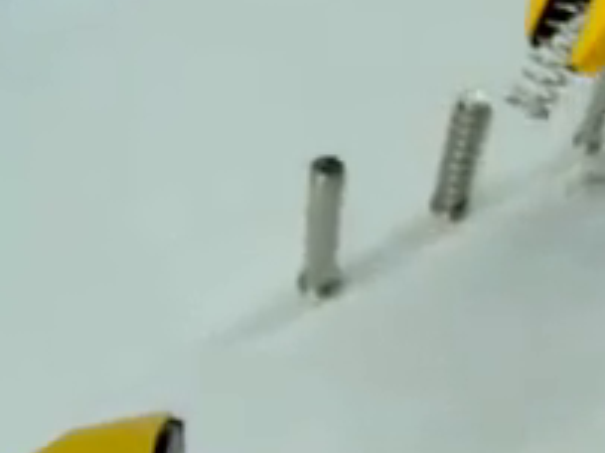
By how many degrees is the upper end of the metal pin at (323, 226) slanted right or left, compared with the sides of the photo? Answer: 4 degrees right.
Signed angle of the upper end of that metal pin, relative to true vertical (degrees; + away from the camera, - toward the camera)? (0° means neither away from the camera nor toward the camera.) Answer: -1
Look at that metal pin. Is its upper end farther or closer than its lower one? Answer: Closer.
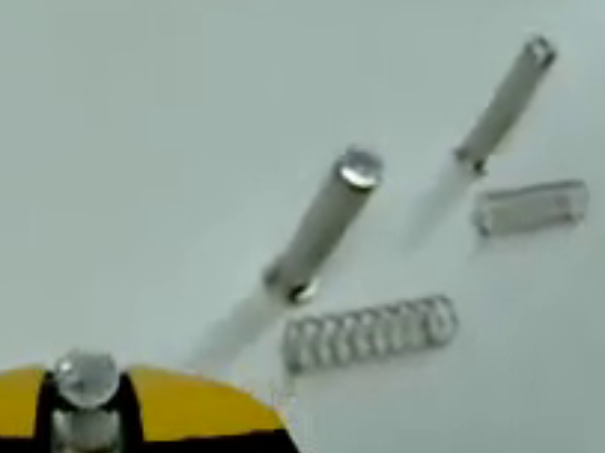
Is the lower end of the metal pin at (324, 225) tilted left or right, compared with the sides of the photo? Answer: Left.
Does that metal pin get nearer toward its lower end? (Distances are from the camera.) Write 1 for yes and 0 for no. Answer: 0
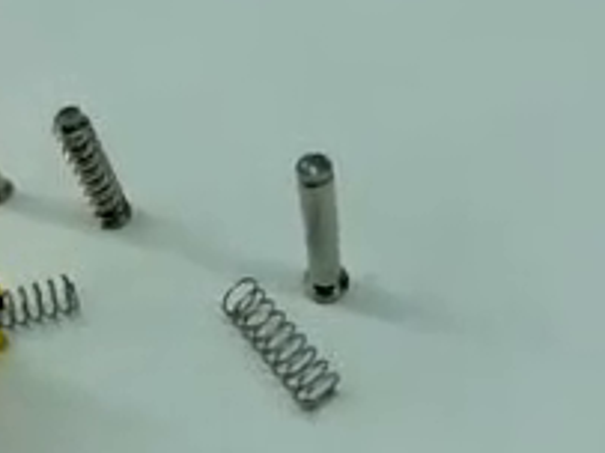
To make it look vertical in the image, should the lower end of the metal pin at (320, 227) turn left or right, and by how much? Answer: Turn it 5 degrees left.
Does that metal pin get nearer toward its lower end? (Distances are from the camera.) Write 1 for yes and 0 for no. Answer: 0
